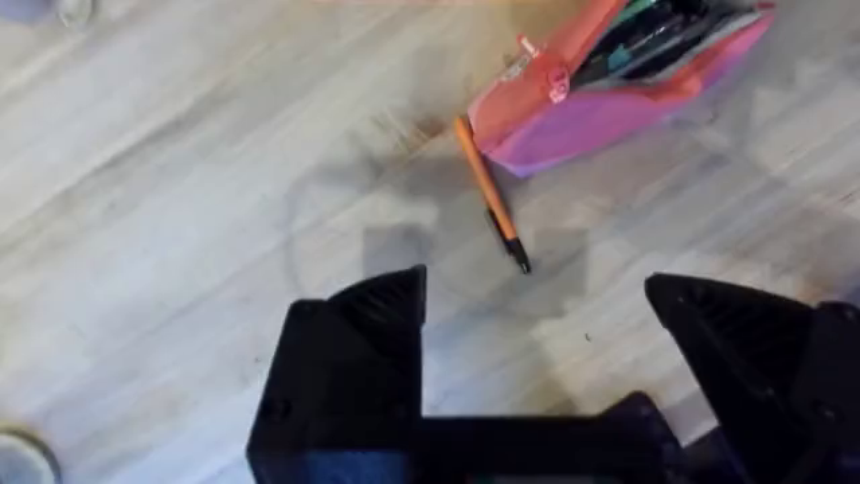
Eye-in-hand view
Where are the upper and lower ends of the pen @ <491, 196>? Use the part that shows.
<456, 118> and <526, 273>
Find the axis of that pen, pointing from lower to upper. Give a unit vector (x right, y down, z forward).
(-0.42, -0.91, -0.05)
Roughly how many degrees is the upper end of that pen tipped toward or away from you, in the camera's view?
toward by 1 deg
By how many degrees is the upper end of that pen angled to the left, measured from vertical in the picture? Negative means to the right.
24
